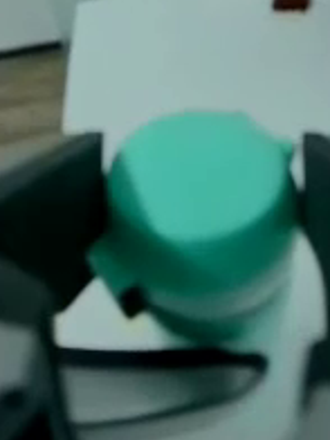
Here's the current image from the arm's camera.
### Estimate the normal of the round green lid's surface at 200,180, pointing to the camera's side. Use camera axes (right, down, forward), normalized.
x=-0.12, y=-0.24, z=-0.96

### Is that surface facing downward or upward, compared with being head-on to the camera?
up

